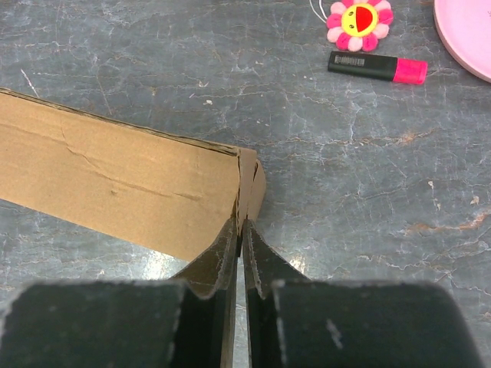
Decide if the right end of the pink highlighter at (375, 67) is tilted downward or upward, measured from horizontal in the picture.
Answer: down
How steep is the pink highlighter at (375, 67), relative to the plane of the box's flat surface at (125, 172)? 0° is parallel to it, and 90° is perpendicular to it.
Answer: 2 degrees
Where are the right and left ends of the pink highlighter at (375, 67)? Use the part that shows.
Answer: (426, 74) and (329, 60)
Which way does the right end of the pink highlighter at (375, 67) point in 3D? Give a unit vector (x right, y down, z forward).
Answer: x=0.97, y=0.20, z=-0.16
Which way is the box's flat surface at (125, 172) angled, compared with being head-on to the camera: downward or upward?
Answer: up
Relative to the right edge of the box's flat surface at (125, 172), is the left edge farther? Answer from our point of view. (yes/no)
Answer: yes
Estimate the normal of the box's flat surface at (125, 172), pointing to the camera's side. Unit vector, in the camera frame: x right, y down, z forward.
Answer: x=-0.10, y=-0.10, z=-0.99
